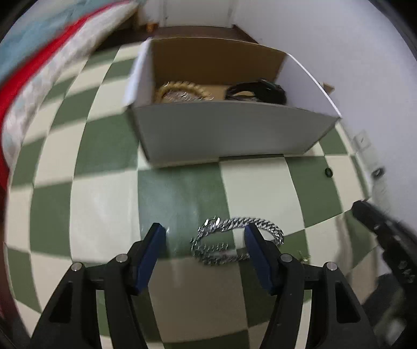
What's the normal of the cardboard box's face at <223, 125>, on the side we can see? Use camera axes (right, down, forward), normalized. [0.15, 0.91, -0.39]
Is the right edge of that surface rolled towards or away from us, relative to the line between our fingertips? away
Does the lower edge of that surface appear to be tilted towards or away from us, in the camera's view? away
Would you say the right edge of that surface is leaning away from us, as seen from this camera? yes
